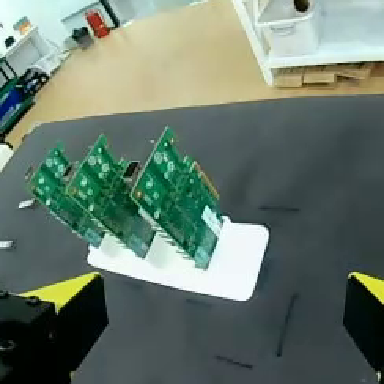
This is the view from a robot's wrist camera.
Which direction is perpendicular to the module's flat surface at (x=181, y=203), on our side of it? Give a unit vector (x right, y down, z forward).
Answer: [0.84, 0.04, -0.55]
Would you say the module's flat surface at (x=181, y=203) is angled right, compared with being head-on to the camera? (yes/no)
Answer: Yes
